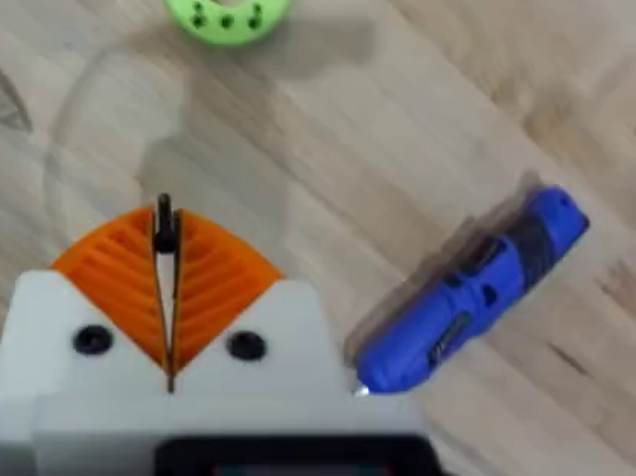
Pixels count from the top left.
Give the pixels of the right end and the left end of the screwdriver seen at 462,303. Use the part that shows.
579,201 and 358,394
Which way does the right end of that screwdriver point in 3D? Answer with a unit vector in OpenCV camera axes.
(0.72, -0.70, 0.02)
